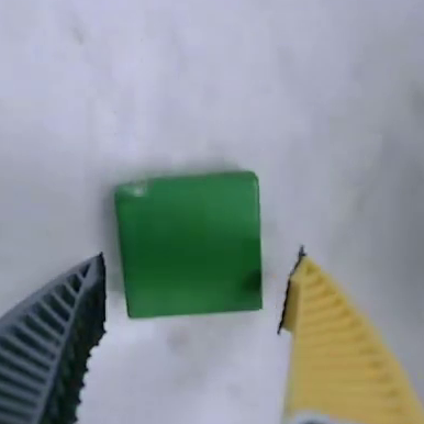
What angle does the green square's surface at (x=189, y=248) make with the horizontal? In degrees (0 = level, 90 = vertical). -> 1 deg
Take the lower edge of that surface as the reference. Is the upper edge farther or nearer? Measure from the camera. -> nearer
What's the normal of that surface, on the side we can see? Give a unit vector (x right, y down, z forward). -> x=0.11, y=0.29, z=-0.95
